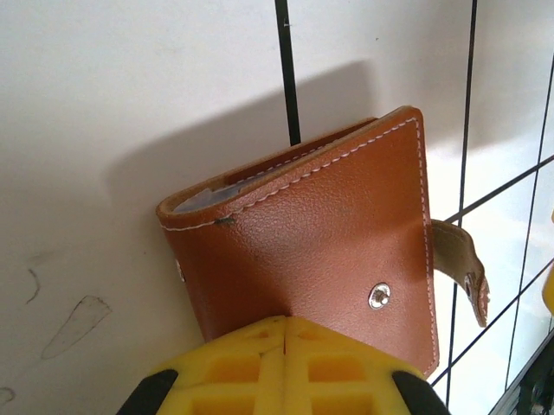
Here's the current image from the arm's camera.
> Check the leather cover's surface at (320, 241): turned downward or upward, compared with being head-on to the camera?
Down.
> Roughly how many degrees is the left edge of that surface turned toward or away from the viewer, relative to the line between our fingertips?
30° toward.
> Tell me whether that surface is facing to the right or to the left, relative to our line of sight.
Right.
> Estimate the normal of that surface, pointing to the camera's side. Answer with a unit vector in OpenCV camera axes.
(0.50, 0.24, -0.83)
